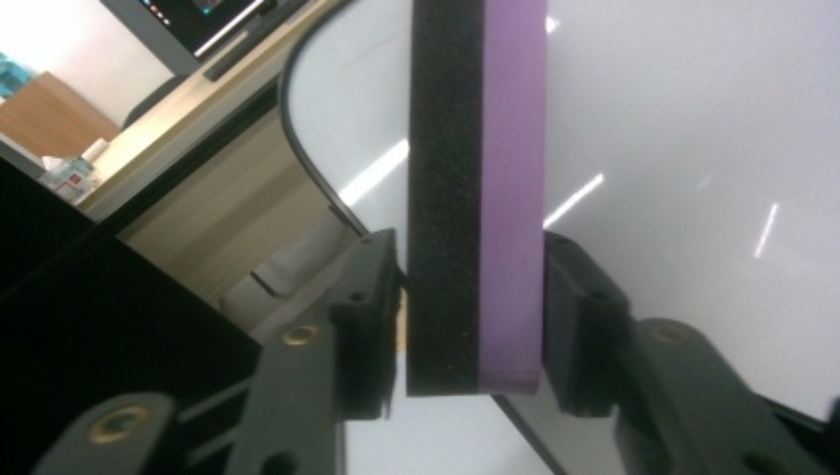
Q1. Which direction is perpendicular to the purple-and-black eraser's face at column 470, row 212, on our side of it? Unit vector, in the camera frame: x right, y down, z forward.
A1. x=-0.01, y=0.02, z=-1.00

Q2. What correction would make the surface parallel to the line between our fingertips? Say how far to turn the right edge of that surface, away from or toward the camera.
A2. Turn it away from the camera by 1°.

